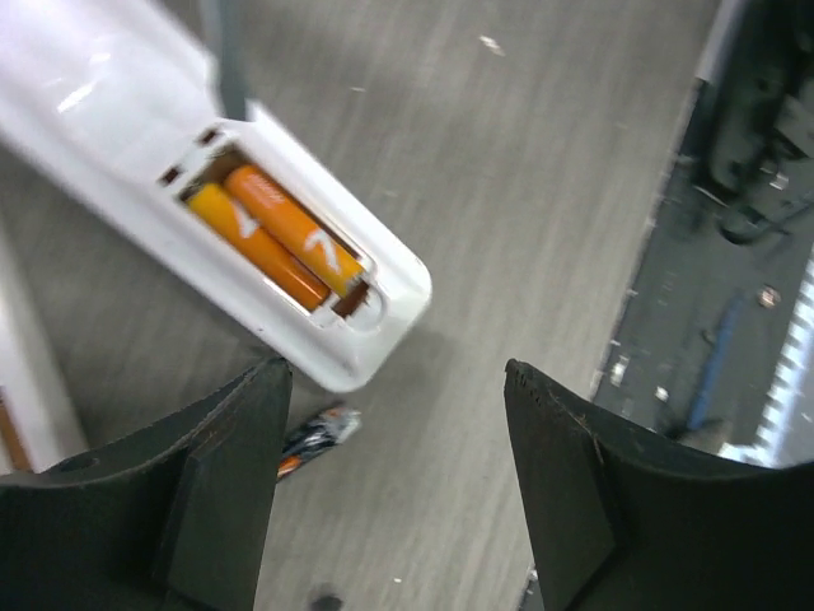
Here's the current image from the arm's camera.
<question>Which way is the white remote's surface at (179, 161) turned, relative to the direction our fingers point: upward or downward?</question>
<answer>up</answer>
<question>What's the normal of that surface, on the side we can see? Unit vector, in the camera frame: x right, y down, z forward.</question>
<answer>[0.36, 0.14, -0.92]</answer>
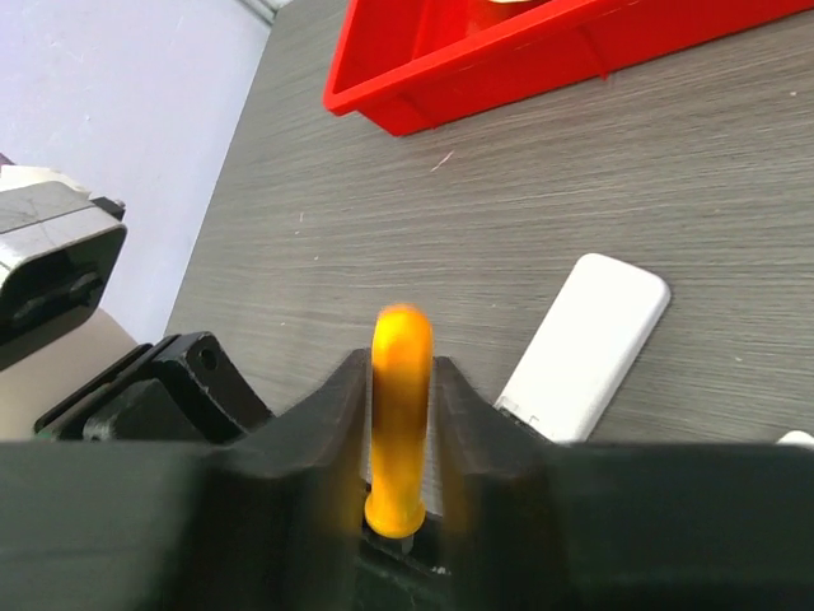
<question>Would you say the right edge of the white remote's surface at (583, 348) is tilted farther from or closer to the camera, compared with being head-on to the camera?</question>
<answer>closer</answer>
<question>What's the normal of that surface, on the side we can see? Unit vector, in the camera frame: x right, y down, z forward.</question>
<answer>[-0.63, -0.29, -0.72]</answer>
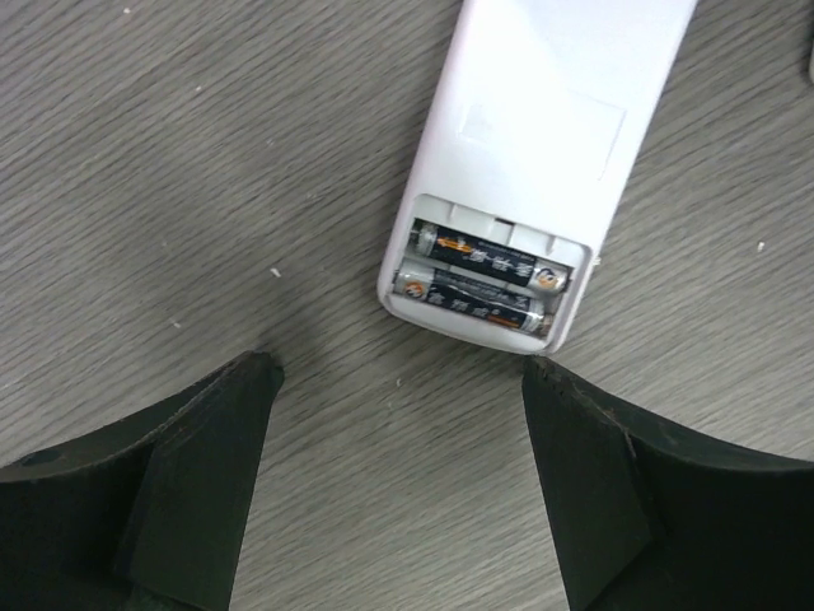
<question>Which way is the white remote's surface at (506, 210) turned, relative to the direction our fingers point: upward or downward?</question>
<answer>up</answer>
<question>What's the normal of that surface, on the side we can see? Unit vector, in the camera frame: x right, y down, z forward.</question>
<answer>[-0.05, 0.23, -0.97]</answer>
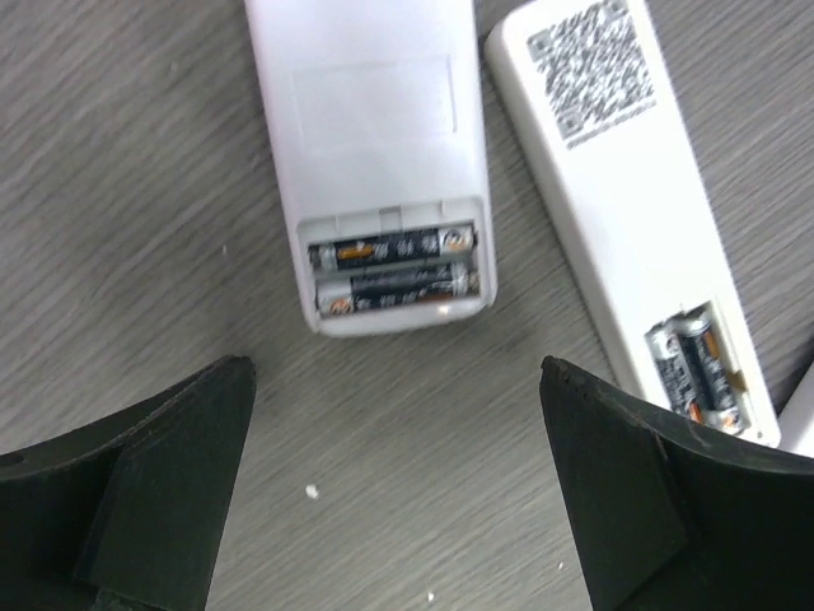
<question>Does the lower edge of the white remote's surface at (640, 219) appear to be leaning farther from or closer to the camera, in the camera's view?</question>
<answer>farther</answer>
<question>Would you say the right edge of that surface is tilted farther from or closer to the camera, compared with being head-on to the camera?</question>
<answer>farther</answer>
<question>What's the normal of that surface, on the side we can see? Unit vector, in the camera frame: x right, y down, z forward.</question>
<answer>[0.09, 0.29, -0.95]</answer>
